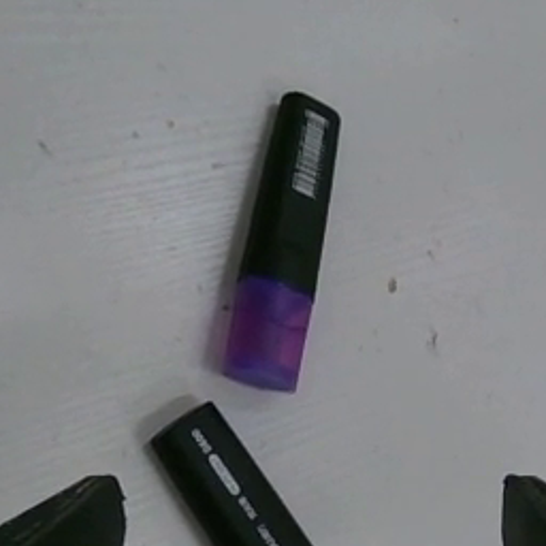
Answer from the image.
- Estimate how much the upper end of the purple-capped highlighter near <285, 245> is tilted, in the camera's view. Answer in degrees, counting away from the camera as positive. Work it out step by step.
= Ends: upper <316, 96>; lower <256, 386>
Axis, lower to upper (right, down, forward): [0.19, -0.89, 0.41]
Result: 27
